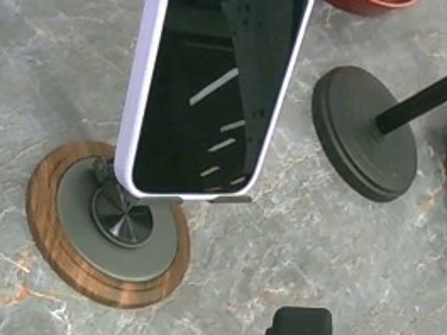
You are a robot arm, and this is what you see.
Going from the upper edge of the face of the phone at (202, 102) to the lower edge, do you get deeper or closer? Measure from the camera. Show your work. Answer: Normal (right, down, forward): x=0.59, y=0.42, z=-0.69
Result: deeper
